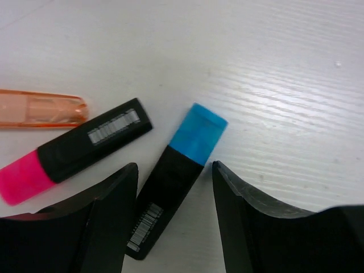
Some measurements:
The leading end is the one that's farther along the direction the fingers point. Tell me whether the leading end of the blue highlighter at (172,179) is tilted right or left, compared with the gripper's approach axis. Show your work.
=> Ends: upper (209,109); lower (131,257)
Axis, lower to upper (right, down, forward): (0.47, -0.88, -0.04)
Fingers: (0.00, -0.76, 0.65)
Result: right
